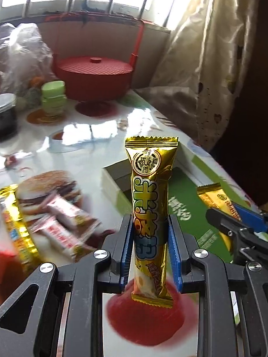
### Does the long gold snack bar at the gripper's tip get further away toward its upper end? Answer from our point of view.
no

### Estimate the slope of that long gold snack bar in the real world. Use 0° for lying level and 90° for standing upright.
44°

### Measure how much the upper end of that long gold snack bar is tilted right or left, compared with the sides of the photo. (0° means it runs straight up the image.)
right by 2°

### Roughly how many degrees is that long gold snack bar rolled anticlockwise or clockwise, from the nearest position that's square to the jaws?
clockwise by 1°

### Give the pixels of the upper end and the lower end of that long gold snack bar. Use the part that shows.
(153, 136) and (148, 307)

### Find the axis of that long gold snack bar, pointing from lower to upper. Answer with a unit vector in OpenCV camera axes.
(0.02, -1.00, -0.08)

